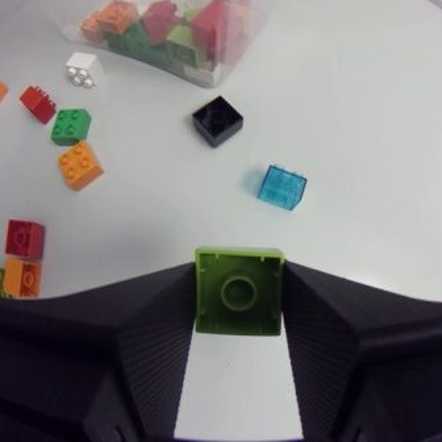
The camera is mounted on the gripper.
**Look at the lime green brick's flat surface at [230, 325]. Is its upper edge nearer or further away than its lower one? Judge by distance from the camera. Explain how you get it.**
Normal (right, down, forward): (-0.11, 0.12, -0.99)
Result: nearer

